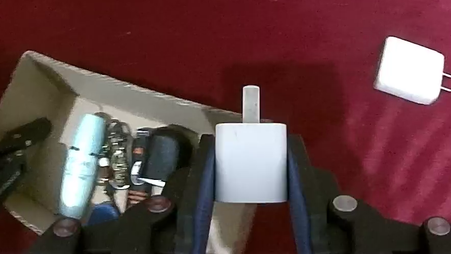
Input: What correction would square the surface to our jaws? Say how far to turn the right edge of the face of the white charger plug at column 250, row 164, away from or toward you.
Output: turn it away from me by 1°
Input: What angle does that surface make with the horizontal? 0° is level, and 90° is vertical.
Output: 13°
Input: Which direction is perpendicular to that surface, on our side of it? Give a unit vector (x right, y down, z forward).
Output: x=-0.10, y=-0.04, z=-0.99
